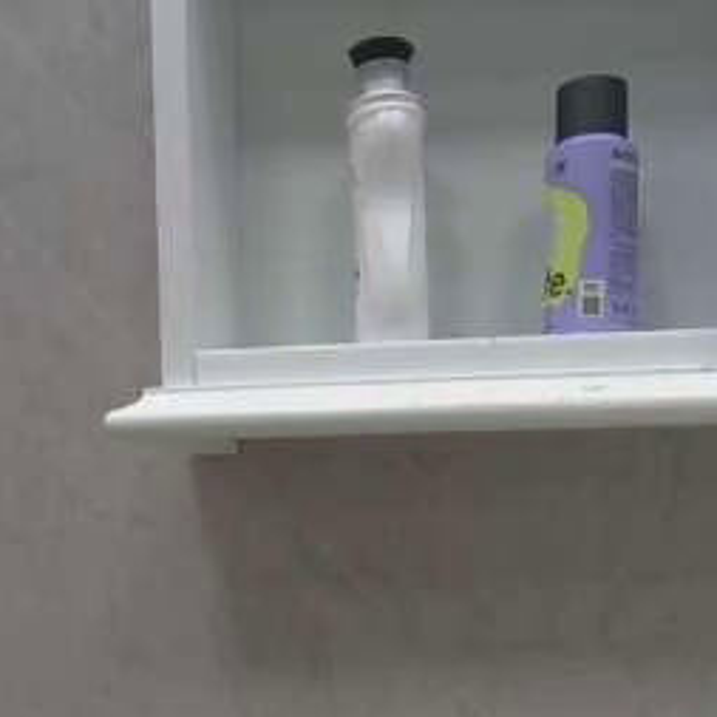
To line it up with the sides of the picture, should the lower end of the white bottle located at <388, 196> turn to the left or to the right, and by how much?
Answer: turn it left by 2°
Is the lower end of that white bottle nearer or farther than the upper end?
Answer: nearer
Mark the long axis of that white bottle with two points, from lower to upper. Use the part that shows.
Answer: <394, 340> and <382, 37>
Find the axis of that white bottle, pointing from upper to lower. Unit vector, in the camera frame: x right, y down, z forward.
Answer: [0.04, 0.98, -0.22]
